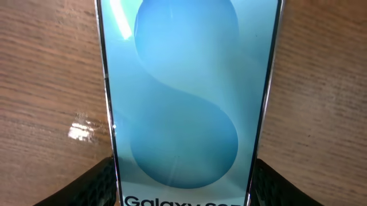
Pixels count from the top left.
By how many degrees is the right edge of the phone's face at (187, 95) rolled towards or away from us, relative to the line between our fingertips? 0°
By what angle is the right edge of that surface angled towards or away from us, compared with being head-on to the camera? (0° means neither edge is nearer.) away from us by 1°
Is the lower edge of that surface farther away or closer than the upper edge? farther away
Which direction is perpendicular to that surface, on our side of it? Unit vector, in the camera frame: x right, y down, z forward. (0.00, 0.29, -0.96)
